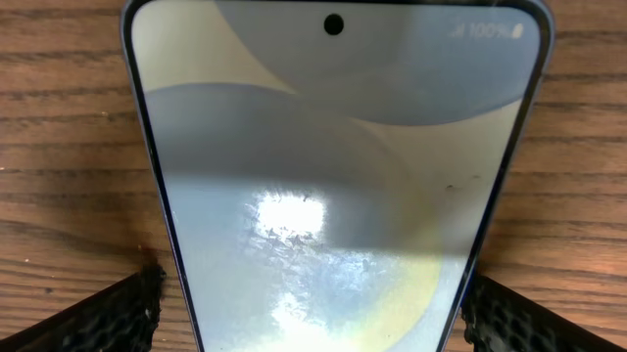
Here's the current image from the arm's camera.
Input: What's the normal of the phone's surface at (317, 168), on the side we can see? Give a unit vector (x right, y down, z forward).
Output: [-0.03, 0.47, -0.88]
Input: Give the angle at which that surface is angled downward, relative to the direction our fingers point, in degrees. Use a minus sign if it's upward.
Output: 2
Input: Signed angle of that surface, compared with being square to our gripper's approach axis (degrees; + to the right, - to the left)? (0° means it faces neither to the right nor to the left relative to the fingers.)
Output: -2
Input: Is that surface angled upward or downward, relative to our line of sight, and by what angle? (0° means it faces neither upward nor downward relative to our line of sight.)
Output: down by 27 deg
